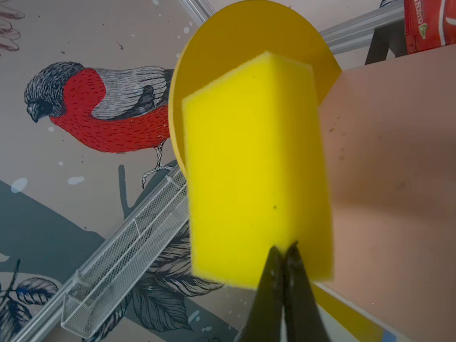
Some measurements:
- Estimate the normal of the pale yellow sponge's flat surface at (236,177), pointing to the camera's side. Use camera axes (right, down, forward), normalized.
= (-0.79, 0.11, -0.61)
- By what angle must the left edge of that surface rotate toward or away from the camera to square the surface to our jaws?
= turn it 40 deg toward the camera
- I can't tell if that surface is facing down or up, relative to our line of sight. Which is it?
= down
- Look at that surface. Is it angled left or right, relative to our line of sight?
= left
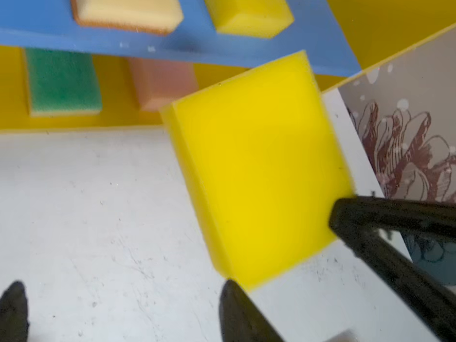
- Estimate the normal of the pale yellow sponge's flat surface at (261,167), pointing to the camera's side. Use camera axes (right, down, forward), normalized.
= (0.43, 0.08, -0.90)
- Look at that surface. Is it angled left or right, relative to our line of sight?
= right
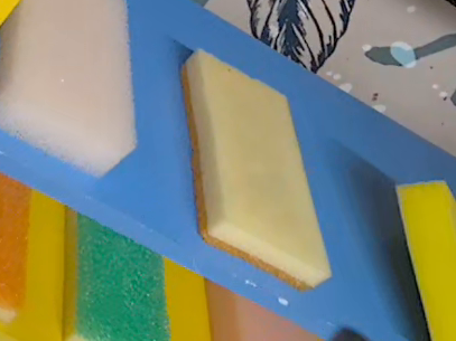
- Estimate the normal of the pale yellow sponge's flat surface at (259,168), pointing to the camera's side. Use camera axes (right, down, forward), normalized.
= (0.66, -0.50, -0.56)
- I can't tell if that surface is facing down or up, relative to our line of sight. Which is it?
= up
